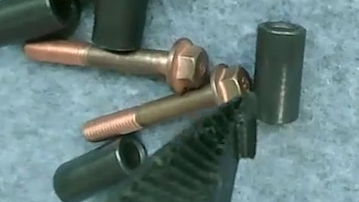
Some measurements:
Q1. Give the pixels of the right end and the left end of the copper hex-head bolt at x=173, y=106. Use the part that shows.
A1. x=250, y=80 and x=84, y=136

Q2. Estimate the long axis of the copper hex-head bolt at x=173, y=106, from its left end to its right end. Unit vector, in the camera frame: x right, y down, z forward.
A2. [0.79, -0.26, -0.56]

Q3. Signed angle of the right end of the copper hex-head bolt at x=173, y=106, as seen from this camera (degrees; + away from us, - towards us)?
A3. -37

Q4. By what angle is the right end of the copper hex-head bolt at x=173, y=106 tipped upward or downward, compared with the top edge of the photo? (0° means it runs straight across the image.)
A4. Upward by 19°

